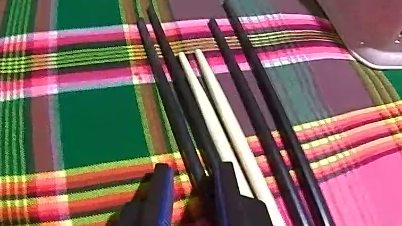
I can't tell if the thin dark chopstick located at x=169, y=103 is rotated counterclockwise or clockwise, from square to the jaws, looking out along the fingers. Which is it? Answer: Counterclockwise.
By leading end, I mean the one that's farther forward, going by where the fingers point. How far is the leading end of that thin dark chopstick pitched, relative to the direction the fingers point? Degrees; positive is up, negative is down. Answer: 43
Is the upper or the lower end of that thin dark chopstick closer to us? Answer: Lower.
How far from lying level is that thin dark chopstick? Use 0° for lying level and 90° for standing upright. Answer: 0°.
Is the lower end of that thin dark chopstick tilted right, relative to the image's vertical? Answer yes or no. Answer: Yes.
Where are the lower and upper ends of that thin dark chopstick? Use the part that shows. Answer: x=202, y=187 and x=138, y=18
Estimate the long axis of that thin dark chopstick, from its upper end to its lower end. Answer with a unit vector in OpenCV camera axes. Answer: [0.36, 0.83, -0.42]
